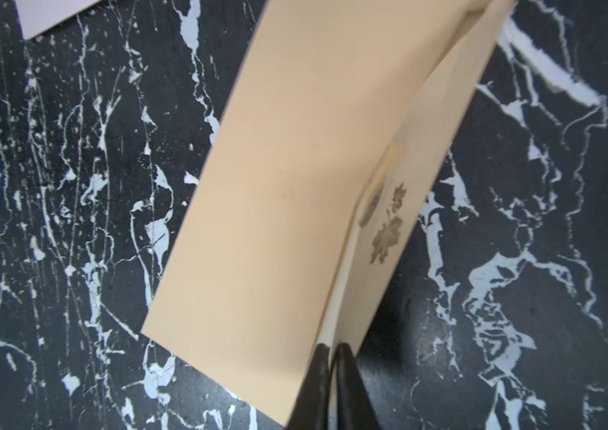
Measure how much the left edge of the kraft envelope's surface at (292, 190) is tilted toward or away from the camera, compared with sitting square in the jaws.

8 deg away

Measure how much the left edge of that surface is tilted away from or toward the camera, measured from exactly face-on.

18 deg away

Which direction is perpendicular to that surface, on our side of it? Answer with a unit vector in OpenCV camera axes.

(-0.27, 0.00, -0.96)

